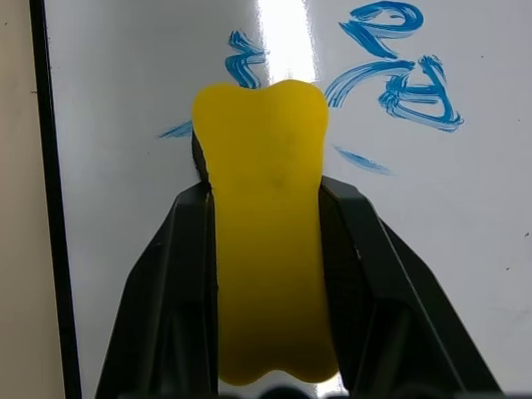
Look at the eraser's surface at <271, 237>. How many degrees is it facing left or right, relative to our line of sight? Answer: right by 6 degrees
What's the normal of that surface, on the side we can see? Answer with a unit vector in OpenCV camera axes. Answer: x=0.09, y=-0.13, z=-0.99
